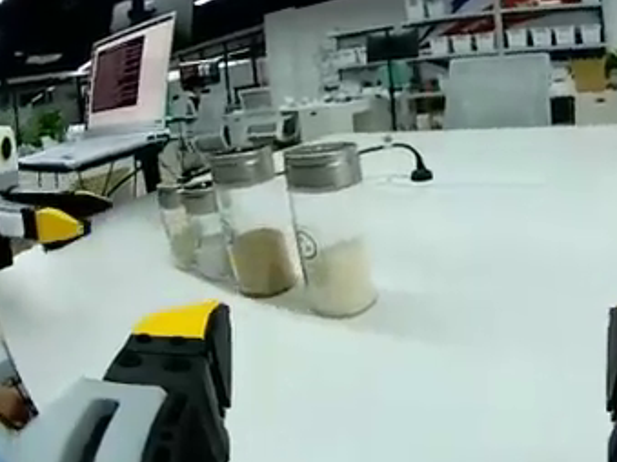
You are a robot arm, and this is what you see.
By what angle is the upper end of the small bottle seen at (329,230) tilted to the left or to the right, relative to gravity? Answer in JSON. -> {"direction": "right", "degrees": 3}
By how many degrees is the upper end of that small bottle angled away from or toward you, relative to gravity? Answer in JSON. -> {"direction": "away", "degrees": 5}
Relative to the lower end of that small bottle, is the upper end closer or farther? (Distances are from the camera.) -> closer
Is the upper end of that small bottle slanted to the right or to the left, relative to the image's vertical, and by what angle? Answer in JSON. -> {"direction": "left", "degrees": 7}
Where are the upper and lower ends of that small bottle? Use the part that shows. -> (321,143) and (342,316)
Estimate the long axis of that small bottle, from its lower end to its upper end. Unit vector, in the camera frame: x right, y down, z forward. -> x=-0.11, y=-0.96, z=-0.27
